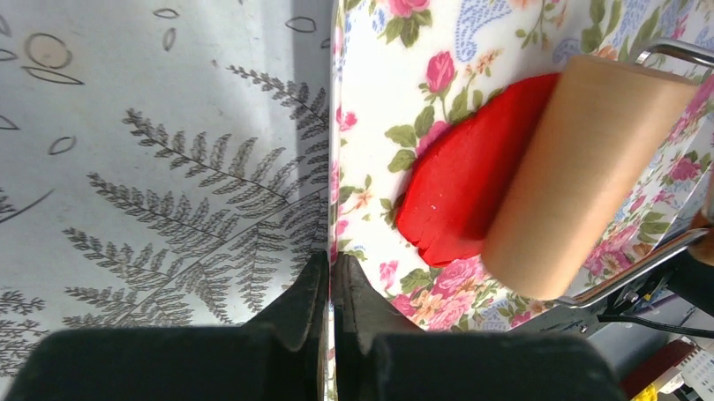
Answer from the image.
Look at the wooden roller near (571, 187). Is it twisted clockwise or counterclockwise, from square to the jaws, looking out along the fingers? clockwise
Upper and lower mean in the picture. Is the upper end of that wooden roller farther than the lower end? no
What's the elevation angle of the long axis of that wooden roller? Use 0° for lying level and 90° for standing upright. 0 degrees
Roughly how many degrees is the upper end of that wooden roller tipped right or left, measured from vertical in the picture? right by 29 degrees
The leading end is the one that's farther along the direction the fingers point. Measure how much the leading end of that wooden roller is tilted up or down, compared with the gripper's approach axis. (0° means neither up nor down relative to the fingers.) up by 70 degrees
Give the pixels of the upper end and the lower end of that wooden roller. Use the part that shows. (637, 65) and (515, 291)
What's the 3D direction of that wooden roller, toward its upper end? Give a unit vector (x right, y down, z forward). x=0.20, y=-0.87, z=-0.45
